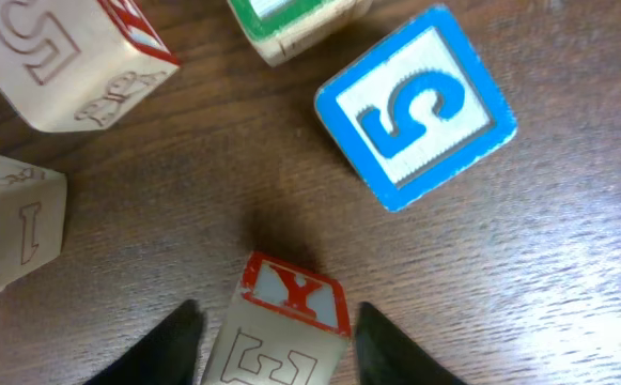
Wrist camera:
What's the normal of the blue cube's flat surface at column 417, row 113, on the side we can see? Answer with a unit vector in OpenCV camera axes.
x=-0.01, y=0.21, z=-0.98
